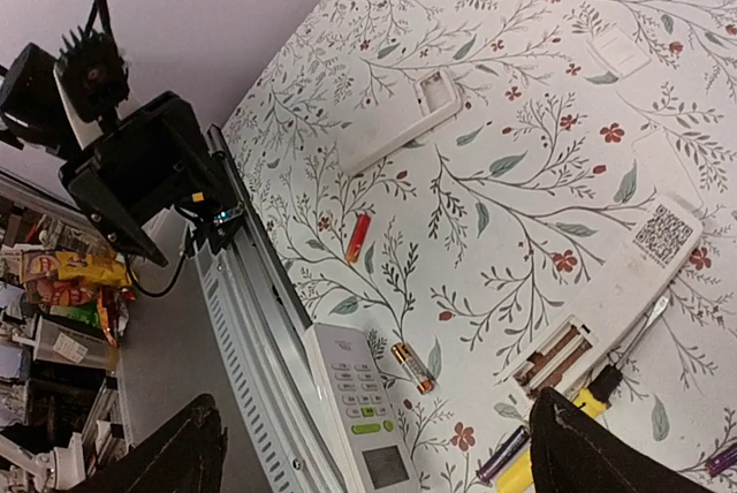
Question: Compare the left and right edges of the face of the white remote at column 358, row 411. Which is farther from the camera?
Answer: Right

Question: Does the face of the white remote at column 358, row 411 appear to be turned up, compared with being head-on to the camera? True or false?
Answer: True

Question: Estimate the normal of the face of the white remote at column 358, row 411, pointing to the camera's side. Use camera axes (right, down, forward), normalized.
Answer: x=0.67, y=-0.59, z=-0.44

